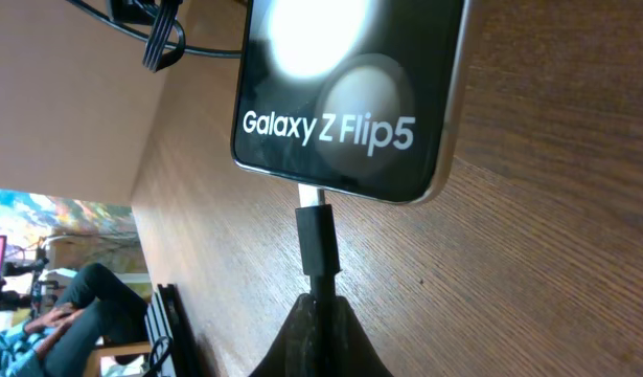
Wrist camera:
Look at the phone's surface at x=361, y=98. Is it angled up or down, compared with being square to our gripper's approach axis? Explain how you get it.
Normal (right, down, forward): (-0.63, -0.03, -0.78)
Fingers: (0.03, -0.42, 0.91)
Result: Up.
